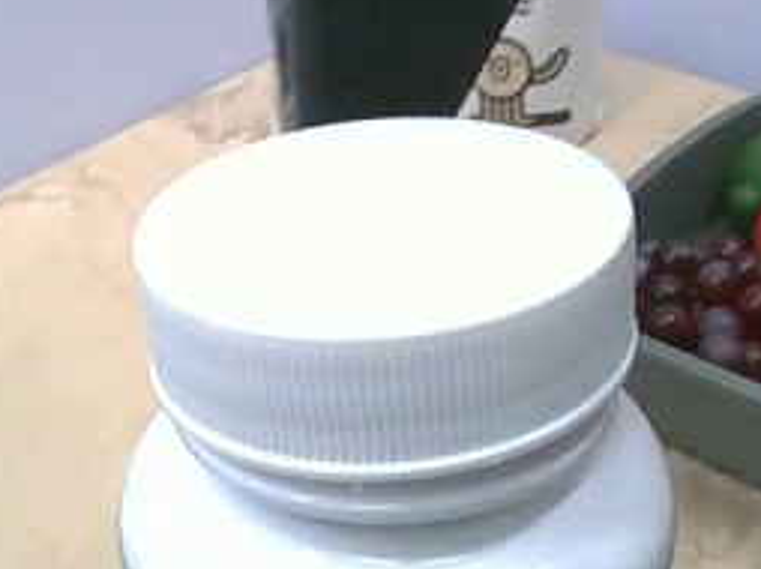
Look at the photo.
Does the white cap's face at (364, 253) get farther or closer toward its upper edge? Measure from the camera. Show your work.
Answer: Normal (right, down, forward): [-0.06, -0.87, -0.50]
Result: farther
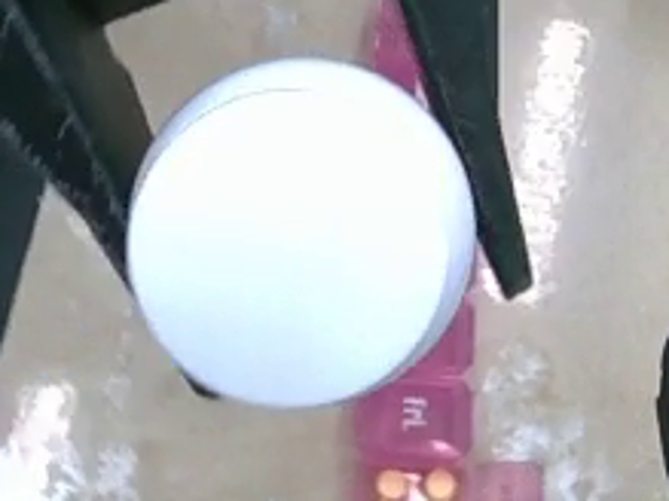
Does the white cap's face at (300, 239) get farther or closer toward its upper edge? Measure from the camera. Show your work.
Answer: Normal (right, down, forward): [0.00, 0.15, -0.99]
Result: closer
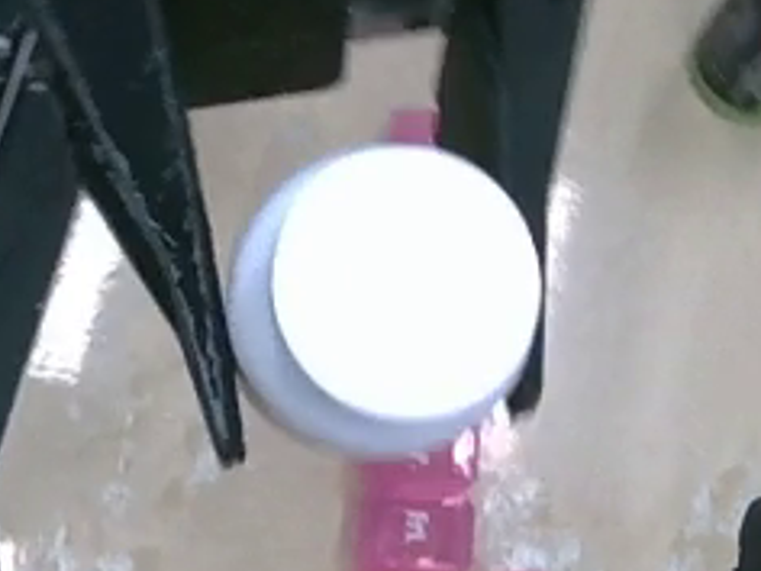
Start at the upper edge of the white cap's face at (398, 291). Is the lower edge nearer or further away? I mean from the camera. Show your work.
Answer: Normal (right, down, forward): [0.12, -0.17, -0.98]
Result: nearer
